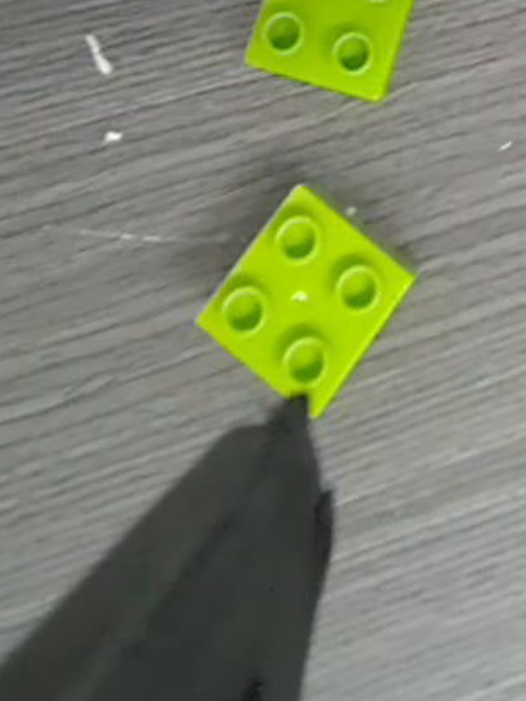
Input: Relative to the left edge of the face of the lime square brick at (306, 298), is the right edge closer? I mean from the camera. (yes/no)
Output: Yes.
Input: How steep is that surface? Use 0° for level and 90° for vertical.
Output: 1 degree.
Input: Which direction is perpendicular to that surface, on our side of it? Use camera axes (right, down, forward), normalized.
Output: (-0.19, 0.09, -0.98)
